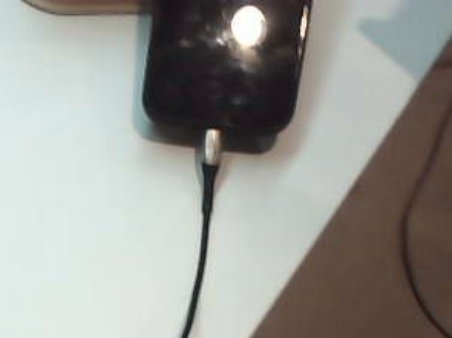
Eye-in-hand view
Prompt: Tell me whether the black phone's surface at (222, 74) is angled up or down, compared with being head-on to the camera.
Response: Up.

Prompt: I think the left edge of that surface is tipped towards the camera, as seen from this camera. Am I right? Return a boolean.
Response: True

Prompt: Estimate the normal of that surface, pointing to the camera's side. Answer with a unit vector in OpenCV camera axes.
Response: (0.22, -0.16, -0.96)

